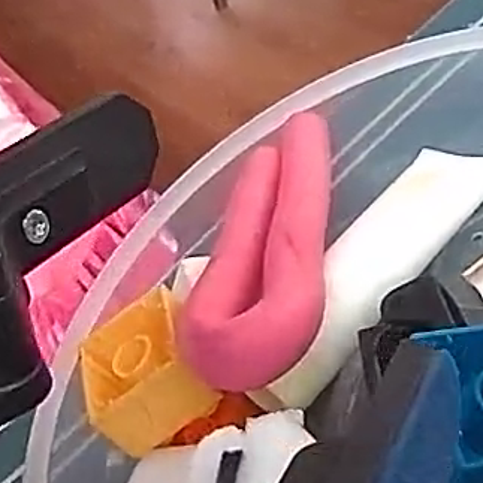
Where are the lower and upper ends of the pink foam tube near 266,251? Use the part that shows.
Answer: 233,393 and 304,109
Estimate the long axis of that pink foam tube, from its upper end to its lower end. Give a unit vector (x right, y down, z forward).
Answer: [-0.17, 0.54, -0.83]
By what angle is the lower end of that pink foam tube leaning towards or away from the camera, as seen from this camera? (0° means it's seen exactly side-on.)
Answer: Towards the camera by 58 degrees
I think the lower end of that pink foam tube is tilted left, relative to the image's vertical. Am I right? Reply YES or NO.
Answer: YES
